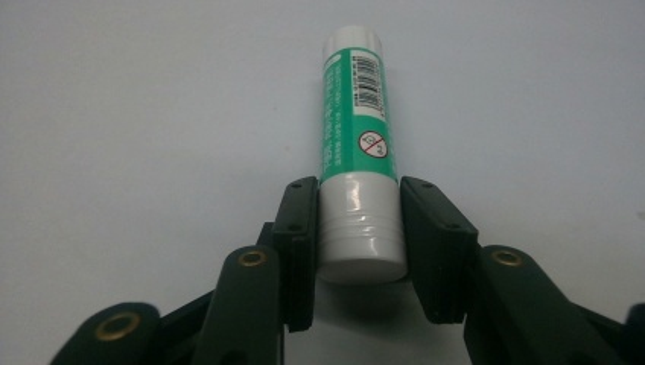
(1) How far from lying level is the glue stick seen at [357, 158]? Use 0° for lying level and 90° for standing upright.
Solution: 5 degrees
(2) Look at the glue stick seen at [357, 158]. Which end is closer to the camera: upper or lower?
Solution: the lower end
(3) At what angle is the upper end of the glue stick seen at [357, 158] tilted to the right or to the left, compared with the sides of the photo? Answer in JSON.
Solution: {"direction": "left", "degrees": 2}
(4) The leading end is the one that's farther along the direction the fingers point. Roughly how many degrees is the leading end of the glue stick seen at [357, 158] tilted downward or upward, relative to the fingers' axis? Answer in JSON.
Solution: {"direction": "up", "degrees": 45}
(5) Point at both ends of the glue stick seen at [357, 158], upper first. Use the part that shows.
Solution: [354, 26] and [361, 283]
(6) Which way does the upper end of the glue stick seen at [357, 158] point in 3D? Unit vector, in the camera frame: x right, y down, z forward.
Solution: [0.03, -0.89, 0.46]
